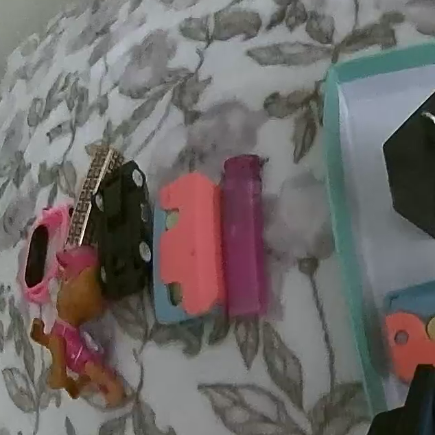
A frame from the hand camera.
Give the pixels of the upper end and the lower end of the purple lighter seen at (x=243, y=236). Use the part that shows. (x=242, y=154) and (x=250, y=317)
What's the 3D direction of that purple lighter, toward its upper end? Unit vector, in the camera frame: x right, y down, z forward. (-0.02, -0.92, 0.39)
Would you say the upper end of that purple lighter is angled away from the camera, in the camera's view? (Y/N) Y
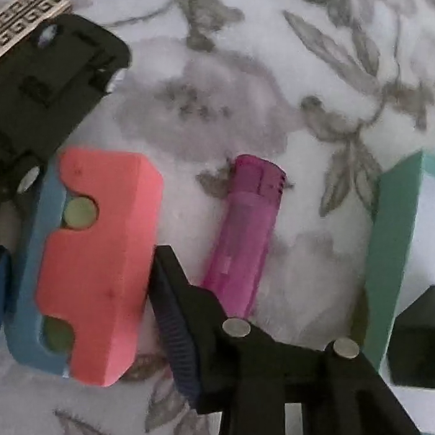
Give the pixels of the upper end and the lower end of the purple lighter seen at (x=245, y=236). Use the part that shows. (x=260, y=156) and (x=225, y=314)
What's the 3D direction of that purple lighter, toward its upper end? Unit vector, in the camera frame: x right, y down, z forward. (0.22, -0.94, 0.25)
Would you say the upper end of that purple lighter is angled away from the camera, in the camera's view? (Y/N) Y
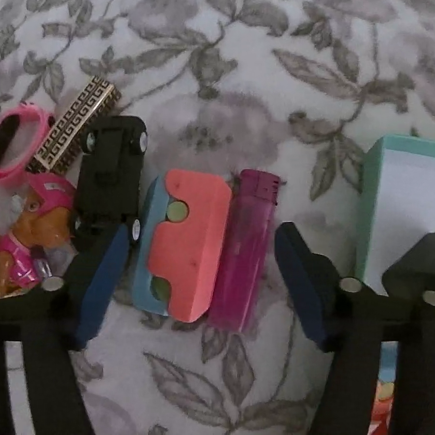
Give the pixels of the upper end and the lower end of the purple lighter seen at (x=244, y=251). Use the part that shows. (x=259, y=170) and (x=227, y=331)
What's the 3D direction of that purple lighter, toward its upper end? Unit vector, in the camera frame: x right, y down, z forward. (0.19, -0.97, 0.12)
